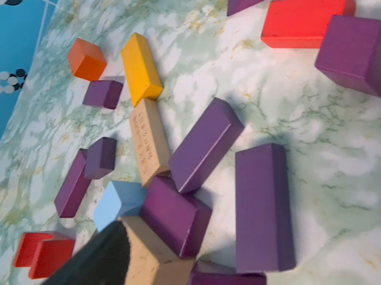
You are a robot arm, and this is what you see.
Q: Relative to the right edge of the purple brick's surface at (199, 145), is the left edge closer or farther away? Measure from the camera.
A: farther away
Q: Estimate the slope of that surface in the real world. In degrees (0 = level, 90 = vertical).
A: 1 deg
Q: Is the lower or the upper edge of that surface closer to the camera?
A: lower
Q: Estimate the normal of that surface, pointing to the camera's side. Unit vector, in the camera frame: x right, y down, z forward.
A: [-0.74, -0.19, -0.65]
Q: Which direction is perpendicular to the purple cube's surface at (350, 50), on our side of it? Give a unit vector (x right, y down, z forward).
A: [-0.75, -0.20, -0.63]
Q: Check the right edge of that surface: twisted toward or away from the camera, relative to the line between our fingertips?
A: toward
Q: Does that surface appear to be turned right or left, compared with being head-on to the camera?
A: left
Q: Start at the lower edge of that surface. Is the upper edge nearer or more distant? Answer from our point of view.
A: more distant
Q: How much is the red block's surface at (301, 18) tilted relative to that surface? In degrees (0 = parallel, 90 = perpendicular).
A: 1 deg
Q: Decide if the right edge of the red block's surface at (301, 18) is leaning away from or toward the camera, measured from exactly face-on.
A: toward
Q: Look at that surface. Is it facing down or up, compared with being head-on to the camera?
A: up
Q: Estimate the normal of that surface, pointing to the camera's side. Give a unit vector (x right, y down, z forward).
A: [-0.75, -0.19, -0.63]
